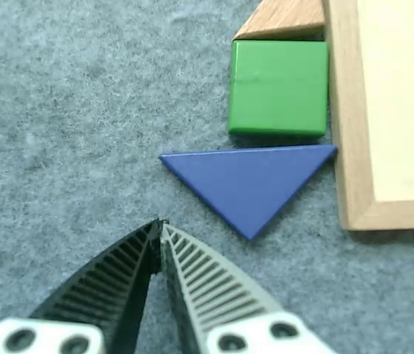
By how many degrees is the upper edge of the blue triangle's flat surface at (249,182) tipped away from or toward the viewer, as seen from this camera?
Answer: Away from the viewer by 2°
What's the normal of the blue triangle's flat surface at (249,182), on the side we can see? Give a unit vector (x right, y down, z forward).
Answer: (0.00, -0.05, -1.00)
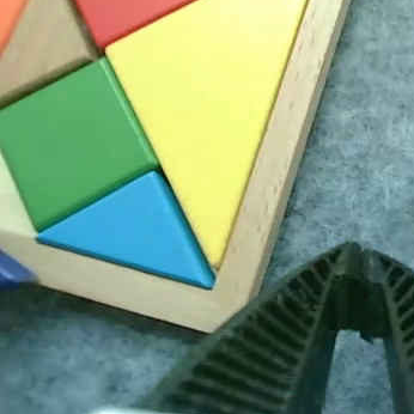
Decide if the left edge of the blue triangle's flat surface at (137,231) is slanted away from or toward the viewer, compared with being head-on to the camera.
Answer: Away from the viewer
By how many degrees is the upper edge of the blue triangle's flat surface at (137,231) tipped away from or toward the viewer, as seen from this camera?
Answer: Away from the viewer by 4°
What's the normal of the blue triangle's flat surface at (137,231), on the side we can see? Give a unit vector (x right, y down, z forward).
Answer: (-0.33, -0.10, -0.94)
